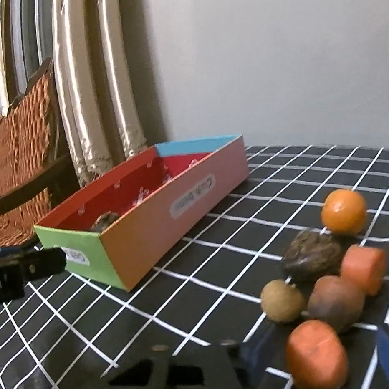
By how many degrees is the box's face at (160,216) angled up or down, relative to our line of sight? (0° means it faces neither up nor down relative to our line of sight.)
down by 5°

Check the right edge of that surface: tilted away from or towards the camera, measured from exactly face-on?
away

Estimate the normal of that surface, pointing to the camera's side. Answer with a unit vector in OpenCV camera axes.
[0.77, 0.03, -0.64]

